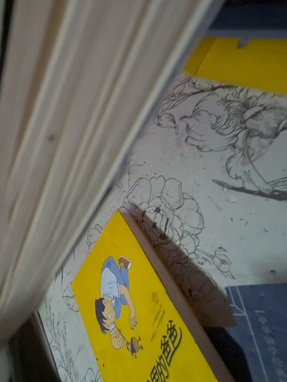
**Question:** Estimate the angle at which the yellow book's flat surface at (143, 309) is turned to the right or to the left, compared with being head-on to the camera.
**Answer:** To the left by 54 deg

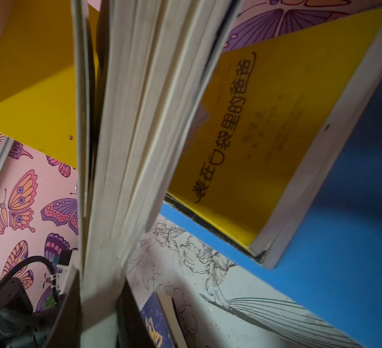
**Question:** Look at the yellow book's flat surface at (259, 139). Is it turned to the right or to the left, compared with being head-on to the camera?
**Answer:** To the left

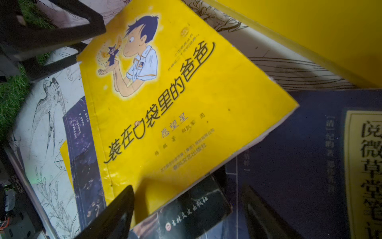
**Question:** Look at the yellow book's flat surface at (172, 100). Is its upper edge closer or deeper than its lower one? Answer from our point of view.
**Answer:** Deeper

